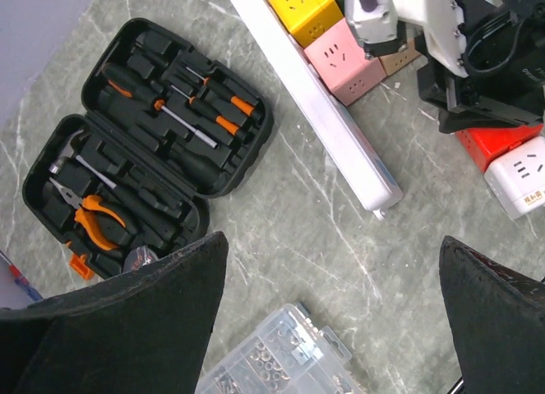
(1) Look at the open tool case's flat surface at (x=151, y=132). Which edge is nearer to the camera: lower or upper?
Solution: Lower
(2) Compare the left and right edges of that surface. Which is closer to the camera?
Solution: Right
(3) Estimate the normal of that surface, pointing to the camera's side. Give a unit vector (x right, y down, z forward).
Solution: x=-0.39, y=-0.09, z=-0.92
